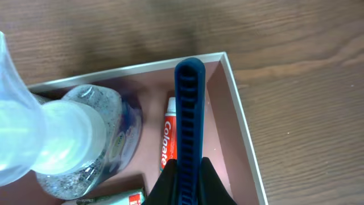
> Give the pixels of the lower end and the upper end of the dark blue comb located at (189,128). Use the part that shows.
(188,204) and (190,58)
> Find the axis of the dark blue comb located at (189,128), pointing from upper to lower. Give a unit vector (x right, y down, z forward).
x=0.01, y=0.94, z=0.33
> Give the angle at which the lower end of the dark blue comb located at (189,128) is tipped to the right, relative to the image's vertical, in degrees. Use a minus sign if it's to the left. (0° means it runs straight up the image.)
-1
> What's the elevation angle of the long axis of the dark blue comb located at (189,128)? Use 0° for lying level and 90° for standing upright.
30°.
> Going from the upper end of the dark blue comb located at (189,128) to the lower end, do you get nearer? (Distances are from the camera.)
No.
